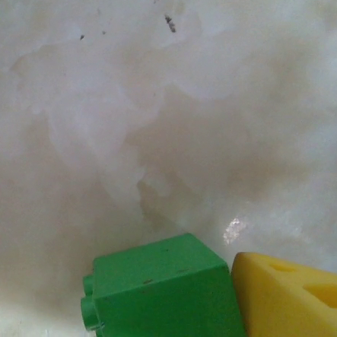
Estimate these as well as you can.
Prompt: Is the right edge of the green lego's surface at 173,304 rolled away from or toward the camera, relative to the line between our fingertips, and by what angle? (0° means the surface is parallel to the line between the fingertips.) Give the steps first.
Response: Normal (right, down, forward): (0.26, 0.01, -0.97)
Line between the fingertips: (0.98, 0.00, 0.22)
Result: 3° away from the camera

